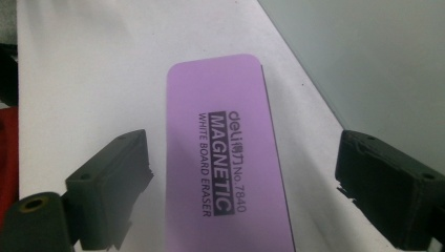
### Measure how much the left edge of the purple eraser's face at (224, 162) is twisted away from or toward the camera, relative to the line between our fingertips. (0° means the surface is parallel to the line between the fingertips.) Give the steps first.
Normal (right, down, forward): (-0.11, -0.38, -0.92)
Line between the fingertips: (1.00, 0.01, 0.01)
Result: Away by 7°

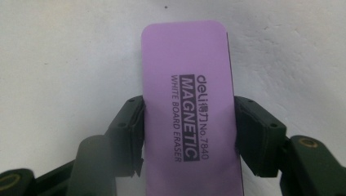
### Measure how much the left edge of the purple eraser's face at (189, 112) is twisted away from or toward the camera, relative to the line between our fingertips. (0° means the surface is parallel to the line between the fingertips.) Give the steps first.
Normal (right, down, forward): (-0.03, -0.12, -0.99)
Line between the fingertips: (1.00, 0.01, 0.01)
Result: Away by 2°

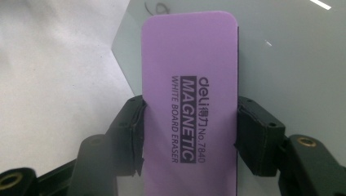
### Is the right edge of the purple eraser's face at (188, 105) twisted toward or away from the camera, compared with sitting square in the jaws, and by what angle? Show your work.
Normal (right, down, forward): (-0.17, 0.00, -0.98)
Line between the fingertips: (1.00, 0.01, 0.01)
Result: Toward by 10°

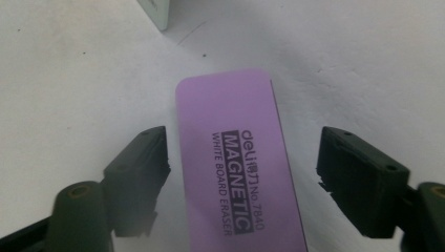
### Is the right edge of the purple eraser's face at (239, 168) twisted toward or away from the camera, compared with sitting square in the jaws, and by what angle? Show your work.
Normal (right, down, forward): (-0.05, -0.26, -0.97)
Line between the fingertips: (1.00, 0.01, 0.01)
Result: Toward by 3°

